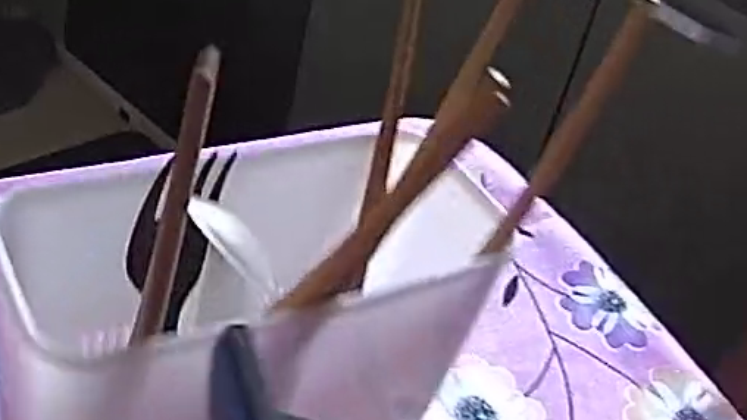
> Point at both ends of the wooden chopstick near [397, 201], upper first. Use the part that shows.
[501, 75] and [288, 323]
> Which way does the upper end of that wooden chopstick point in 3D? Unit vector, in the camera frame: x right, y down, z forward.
(0.60, -0.69, -0.40)
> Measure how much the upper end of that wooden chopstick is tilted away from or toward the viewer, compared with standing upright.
12° away from the viewer
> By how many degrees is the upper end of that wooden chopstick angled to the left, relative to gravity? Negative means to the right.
-21
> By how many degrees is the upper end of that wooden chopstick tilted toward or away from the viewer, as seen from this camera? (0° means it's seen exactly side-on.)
23° toward the viewer
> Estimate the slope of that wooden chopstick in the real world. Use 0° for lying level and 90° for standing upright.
66°
